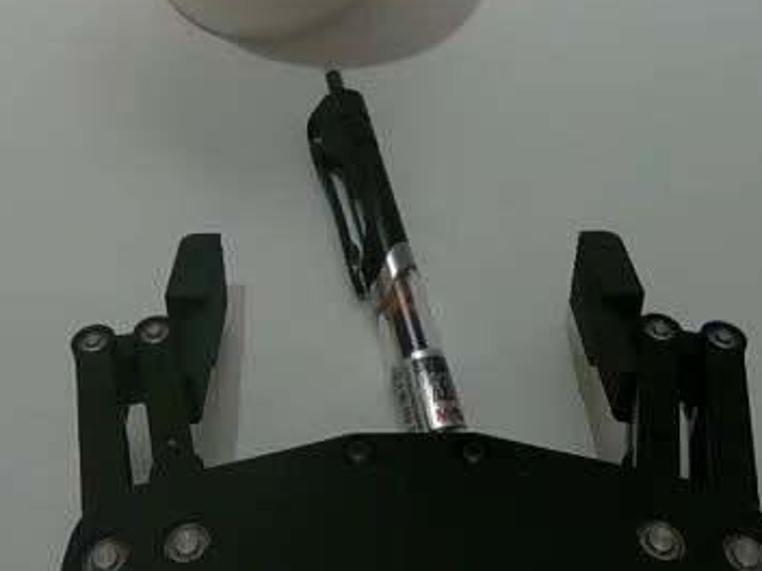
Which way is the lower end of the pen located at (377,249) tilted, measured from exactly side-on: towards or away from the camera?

Towards.

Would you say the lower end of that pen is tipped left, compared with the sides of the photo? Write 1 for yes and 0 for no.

0

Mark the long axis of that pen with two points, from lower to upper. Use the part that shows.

(443,435) and (317,75)

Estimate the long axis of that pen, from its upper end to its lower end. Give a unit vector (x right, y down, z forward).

(0.30, 0.88, -0.38)

